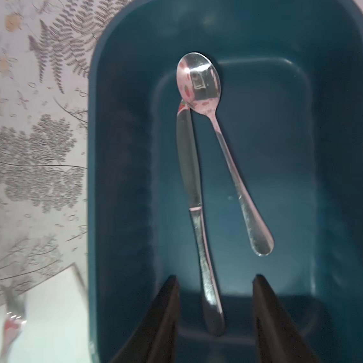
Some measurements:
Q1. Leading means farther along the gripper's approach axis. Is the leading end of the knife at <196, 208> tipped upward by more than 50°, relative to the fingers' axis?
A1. Yes.

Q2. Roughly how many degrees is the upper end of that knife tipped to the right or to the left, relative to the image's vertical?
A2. Left by 9°.

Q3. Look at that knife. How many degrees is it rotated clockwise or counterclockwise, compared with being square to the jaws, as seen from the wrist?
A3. CCW by 12°.

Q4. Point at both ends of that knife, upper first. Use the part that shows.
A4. <179, 101> and <216, 336>

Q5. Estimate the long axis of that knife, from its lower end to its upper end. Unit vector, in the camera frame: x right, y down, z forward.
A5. [-0.17, -0.99, 0.04]

